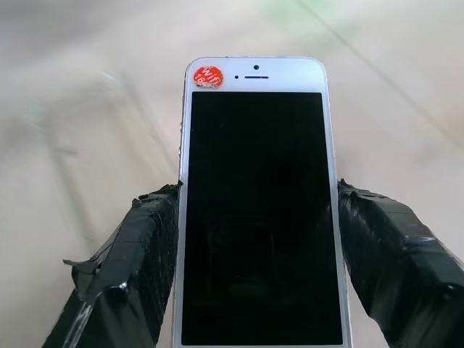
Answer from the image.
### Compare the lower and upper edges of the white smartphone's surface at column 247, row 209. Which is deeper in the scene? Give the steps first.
Normal (right, down, forward): [-0.04, -0.37, -0.93]
Result: upper

